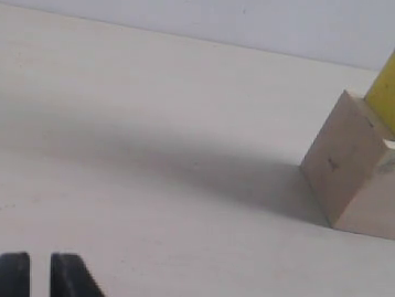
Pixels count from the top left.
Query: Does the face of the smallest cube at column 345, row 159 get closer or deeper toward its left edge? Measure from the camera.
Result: Deeper
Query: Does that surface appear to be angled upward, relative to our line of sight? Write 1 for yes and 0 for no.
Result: 1
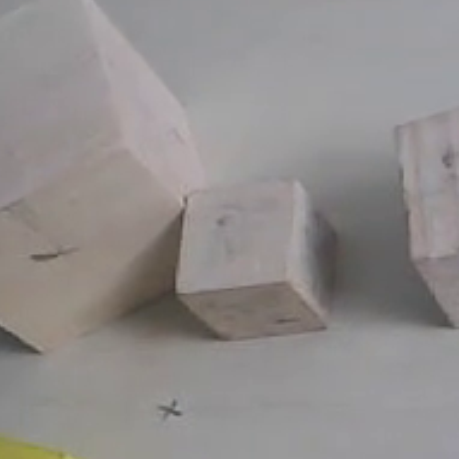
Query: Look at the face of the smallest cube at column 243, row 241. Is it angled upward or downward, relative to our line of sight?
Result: Upward
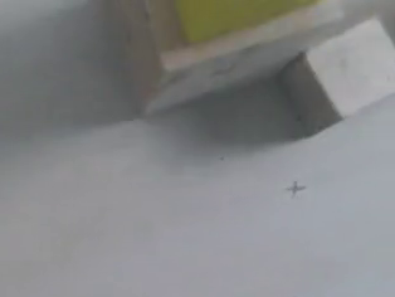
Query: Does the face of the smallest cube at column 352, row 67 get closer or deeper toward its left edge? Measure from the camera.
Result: Closer
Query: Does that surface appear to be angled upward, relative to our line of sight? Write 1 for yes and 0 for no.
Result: 1
